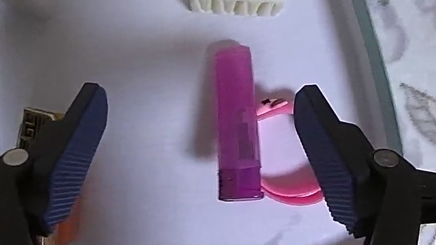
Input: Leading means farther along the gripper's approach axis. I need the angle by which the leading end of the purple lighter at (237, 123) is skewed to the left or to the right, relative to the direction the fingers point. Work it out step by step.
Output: Ends: upper (232, 43); lower (241, 201)
Axis, lower to upper (right, down, forward): x=-0.03, y=-0.93, z=0.36
Fingers: x=-0.06, y=-0.58, z=0.81
Result: 0 degrees
